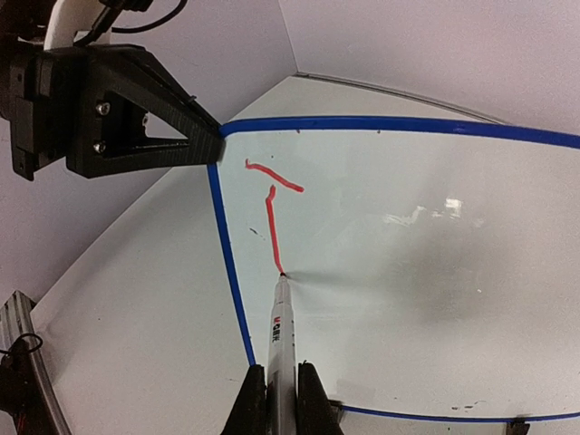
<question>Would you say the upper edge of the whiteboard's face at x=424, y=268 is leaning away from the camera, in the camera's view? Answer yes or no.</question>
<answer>No</answer>
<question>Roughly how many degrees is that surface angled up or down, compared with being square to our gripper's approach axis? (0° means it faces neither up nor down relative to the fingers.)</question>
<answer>Down by 3°</answer>
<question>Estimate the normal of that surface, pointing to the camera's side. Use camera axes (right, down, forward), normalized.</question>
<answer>(-0.32, 0.46, -0.83)</answer>
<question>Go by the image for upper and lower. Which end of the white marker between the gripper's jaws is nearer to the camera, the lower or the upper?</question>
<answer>Lower</answer>
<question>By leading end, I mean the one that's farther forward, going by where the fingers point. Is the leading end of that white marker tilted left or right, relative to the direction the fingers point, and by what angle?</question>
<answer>Right by 1°</answer>
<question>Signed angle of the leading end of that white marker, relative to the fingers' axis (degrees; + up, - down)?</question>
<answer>-16</answer>
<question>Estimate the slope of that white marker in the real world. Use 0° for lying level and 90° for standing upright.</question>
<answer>38°</answer>
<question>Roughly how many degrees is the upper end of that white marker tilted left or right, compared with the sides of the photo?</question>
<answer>Right by 1°</answer>
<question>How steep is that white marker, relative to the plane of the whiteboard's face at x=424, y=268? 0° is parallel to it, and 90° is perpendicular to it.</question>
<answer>64°</answer>
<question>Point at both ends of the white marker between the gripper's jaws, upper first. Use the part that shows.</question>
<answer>x=284, y=274 and x=280, y=434</answer>
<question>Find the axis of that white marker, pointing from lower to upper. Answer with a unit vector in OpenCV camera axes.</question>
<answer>(-0.01, -0.18, 0.98)</answer>
